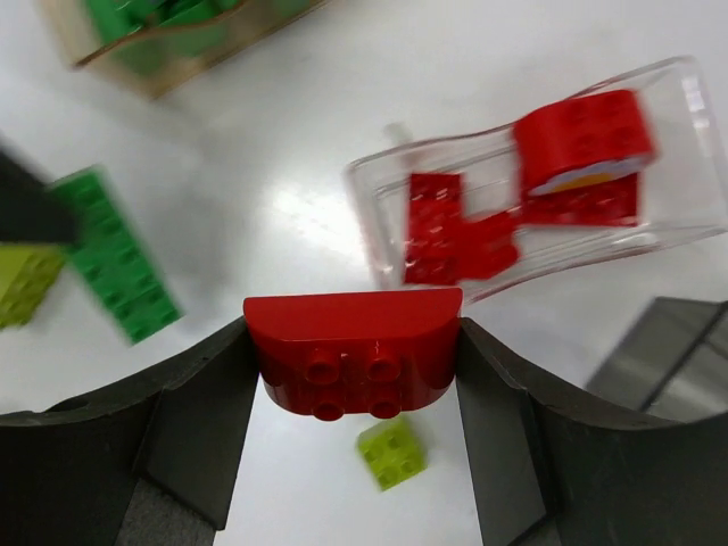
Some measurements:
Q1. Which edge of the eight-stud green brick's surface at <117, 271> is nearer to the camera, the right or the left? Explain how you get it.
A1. Normal (right, down, forward): [0.58, 0.38, -0.72]
Result: left

